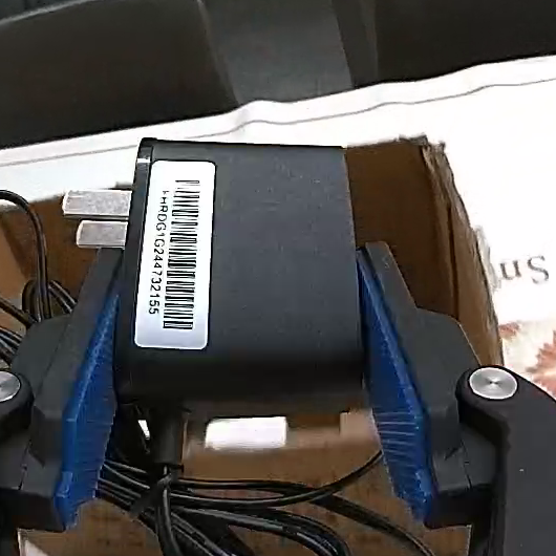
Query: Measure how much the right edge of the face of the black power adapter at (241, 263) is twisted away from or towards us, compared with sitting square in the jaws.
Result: 1° towards us
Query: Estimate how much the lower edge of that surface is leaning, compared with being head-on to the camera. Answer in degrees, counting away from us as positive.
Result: -27
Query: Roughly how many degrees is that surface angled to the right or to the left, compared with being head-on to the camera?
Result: 0°
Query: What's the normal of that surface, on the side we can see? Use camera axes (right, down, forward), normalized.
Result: [0.04, -0.43, -0.90]
